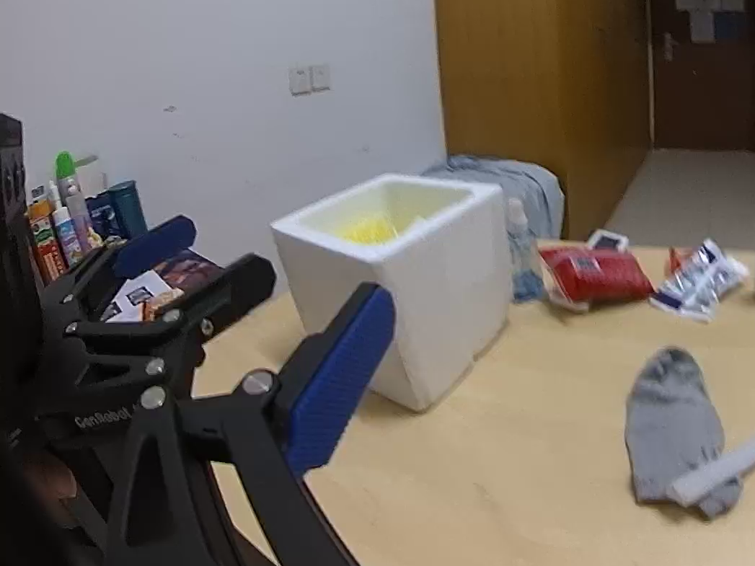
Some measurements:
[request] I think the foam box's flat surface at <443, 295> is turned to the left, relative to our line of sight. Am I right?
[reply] no
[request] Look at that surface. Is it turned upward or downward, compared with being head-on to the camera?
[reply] downward
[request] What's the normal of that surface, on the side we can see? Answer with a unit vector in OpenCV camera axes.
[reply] (0.66, 0.21, -0.72)
